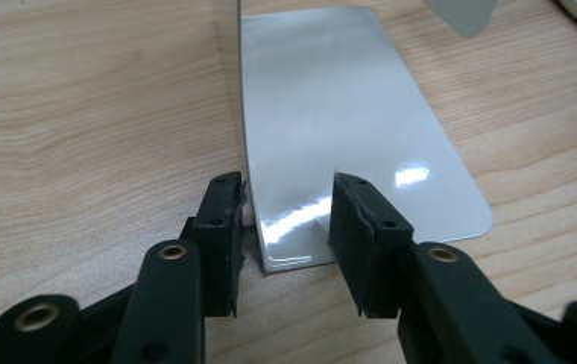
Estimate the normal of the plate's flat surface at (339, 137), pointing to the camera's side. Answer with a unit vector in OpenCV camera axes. (0.12, -0.52, -0.85)
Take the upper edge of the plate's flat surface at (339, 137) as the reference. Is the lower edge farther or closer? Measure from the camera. closer
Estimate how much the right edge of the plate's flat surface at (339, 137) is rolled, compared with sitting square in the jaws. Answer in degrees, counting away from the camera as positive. 2
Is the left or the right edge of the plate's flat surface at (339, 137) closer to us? left
